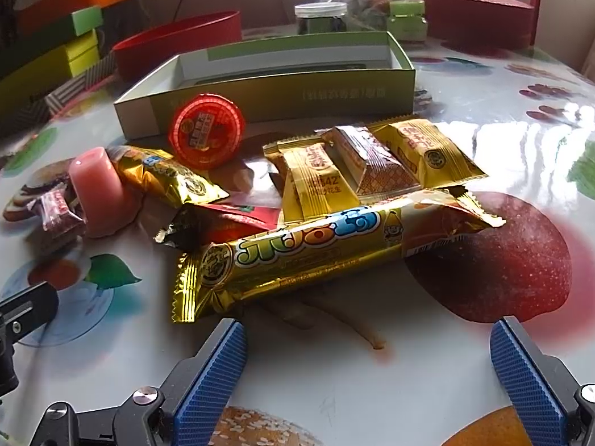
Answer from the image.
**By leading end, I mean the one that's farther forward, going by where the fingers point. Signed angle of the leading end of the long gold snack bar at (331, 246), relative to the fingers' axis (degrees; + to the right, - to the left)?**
73

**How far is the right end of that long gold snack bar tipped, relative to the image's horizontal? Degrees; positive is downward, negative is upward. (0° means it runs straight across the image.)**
-16

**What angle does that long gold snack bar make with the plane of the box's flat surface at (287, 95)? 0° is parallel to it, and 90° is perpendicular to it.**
16°

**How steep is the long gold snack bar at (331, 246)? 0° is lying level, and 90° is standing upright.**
2°

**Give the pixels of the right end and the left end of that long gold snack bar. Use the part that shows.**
(497, 197) and (165, 293)

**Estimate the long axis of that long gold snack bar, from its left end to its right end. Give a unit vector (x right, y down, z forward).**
(0.96, -0.26, 0.04)

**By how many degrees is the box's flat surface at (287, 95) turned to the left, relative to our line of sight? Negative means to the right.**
7

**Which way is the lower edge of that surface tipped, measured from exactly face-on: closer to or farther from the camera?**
farther

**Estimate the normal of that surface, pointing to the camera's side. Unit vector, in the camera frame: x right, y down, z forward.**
(-0.07, 0.67, -0.74)

